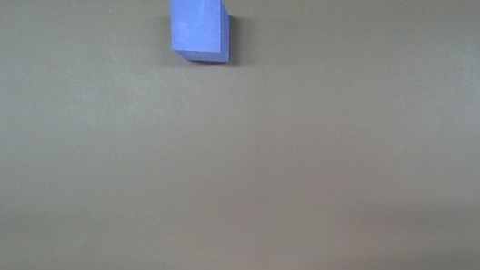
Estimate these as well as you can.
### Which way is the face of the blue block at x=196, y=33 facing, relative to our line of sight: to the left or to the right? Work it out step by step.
Normal (right, down, forward): x=-0.08, y=0.05, z=-1.00
Result: Left.

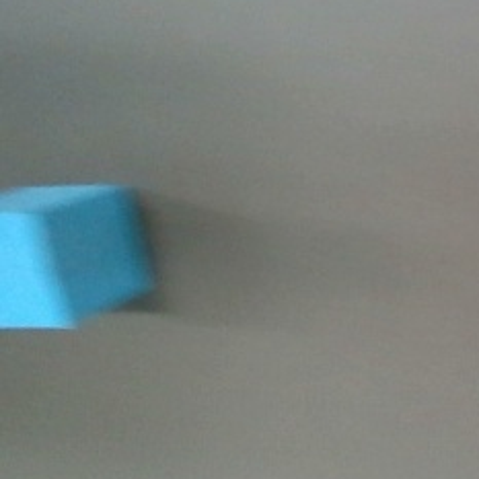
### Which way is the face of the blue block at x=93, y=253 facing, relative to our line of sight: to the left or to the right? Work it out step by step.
Normal (right, down, forward): x=0.82, y=-0.01, z=-0.57
Result: Right.

